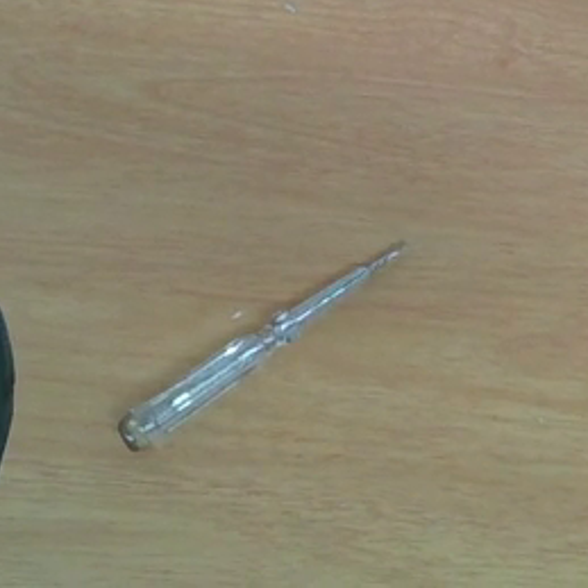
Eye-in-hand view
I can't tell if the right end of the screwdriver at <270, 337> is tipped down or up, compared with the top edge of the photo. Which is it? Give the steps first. Ends: right <402, 243>; left <124, 440>
Result: Up.
